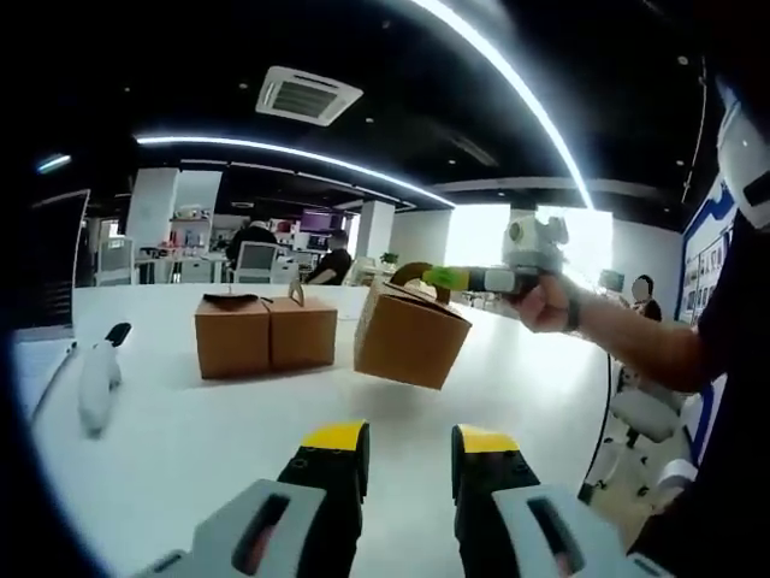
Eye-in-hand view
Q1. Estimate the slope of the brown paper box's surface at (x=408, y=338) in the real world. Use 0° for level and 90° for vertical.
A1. 89 degrees

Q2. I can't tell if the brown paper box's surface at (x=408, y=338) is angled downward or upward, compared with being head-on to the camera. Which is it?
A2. Down

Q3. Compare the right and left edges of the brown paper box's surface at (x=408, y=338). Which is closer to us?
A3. Left

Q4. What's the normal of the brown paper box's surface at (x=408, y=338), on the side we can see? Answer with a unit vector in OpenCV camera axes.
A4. [0.08, 0.15, -0.99]

